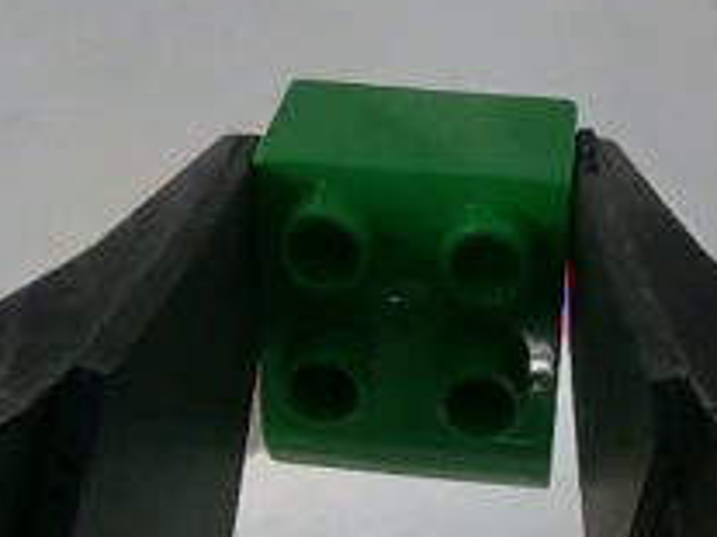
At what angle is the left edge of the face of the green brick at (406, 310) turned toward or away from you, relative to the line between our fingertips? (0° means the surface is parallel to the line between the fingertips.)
5 degrees away from me.
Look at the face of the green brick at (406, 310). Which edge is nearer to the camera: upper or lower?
The upper edge.
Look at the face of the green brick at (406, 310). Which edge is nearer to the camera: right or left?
The right edge.
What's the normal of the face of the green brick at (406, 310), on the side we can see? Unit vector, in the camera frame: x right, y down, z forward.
(-0.18, 0.44, -0.88)
